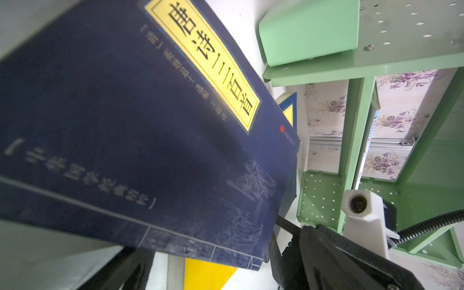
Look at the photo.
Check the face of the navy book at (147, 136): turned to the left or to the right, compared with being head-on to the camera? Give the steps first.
Normal (right, down, forward): x=0.75, y=0.02, z=-0.67
Result: To the right.
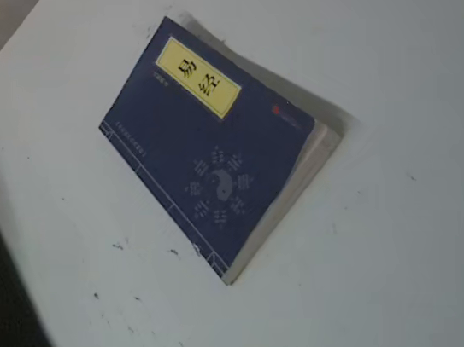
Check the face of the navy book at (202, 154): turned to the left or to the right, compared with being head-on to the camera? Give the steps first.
Normal (right, down, forward): x=-0.55, y=-0.34, z=-0.76
Result: To the left.
